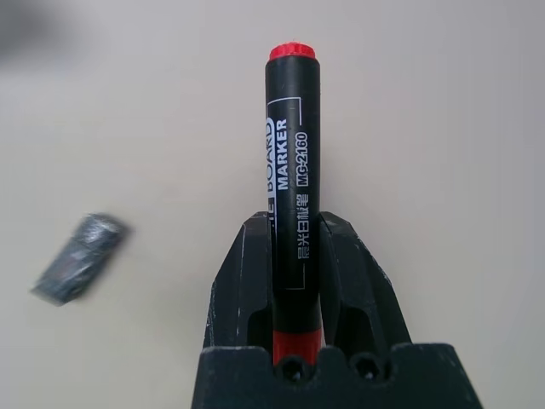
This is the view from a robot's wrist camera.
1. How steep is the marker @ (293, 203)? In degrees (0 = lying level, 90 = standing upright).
8°
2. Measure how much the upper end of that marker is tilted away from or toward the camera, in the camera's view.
0°
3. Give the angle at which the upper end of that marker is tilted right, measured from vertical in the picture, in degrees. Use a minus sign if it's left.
-1
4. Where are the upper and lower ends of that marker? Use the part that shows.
(291, 42) and (295, 364)
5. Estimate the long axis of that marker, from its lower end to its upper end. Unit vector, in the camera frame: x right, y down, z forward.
x=-0.01, y=-1.00, z=0.00
